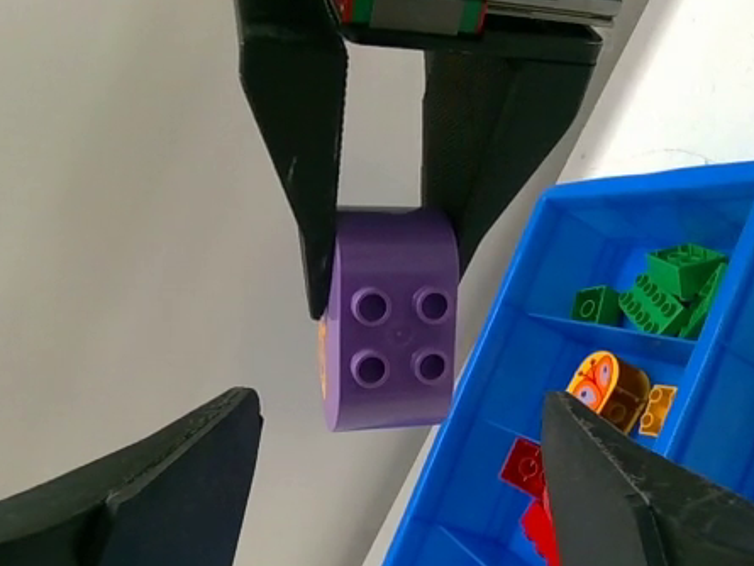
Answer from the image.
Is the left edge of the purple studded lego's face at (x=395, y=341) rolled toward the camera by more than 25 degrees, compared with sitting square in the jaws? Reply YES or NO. NO
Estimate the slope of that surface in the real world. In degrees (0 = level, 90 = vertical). 82 degrees.
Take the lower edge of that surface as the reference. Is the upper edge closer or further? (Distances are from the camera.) Closer.
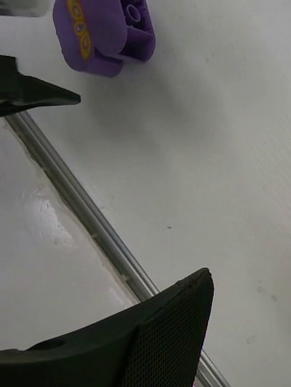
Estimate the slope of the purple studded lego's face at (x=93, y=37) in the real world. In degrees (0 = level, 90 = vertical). 1 degree.
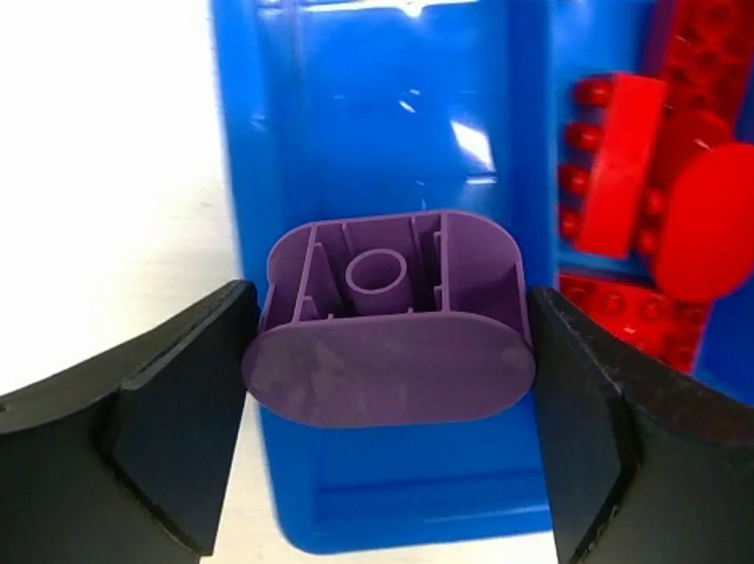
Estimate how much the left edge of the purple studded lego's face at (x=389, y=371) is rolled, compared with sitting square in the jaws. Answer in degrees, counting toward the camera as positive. -1
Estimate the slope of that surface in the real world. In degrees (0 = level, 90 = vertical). 23 degrees.
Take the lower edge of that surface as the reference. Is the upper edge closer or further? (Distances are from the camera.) Closer.
